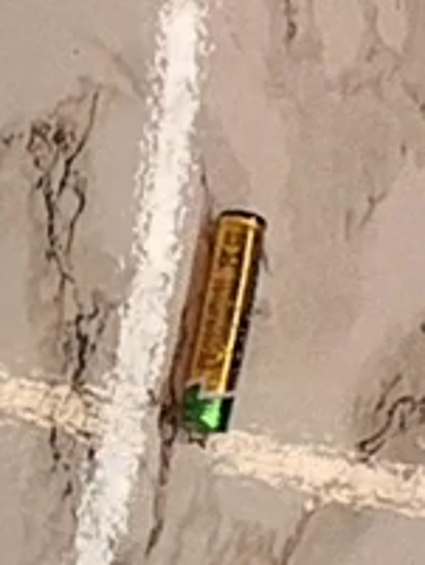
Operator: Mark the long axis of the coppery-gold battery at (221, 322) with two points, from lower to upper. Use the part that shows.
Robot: (198, 433) and (238, 210)
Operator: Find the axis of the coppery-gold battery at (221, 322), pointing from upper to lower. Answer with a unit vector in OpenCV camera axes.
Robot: x=-0.16, y=0.95, z=-0.26
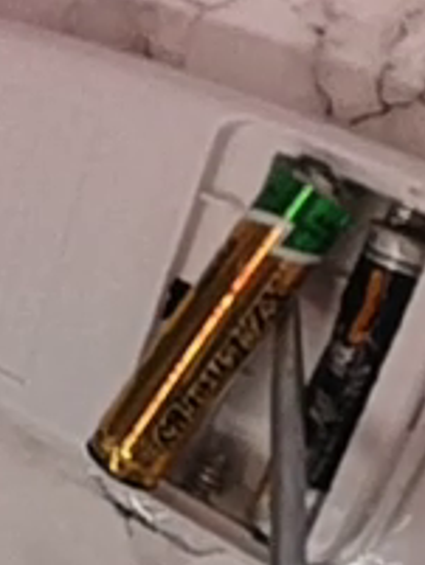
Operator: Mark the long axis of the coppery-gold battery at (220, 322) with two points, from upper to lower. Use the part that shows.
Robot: (327, 169) and (117, 478)
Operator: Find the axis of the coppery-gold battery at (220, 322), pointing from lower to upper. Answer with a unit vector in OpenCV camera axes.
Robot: x=0.55, y=-0.83, z=-0.09
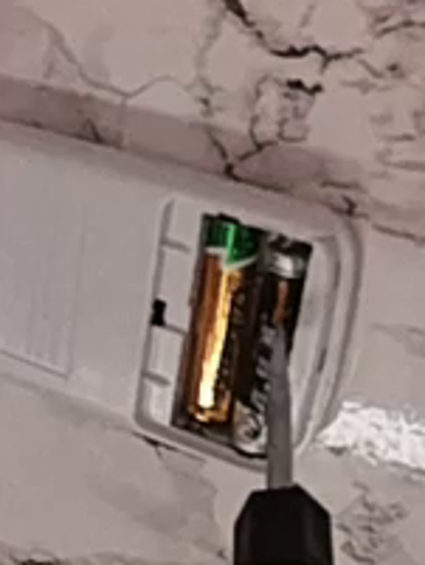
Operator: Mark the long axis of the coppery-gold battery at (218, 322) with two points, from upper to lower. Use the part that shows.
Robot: (235, 219) and (202, 426)
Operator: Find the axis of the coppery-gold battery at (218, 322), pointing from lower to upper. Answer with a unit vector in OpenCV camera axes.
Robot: x=0.15, y=-0.92, z=-0.37
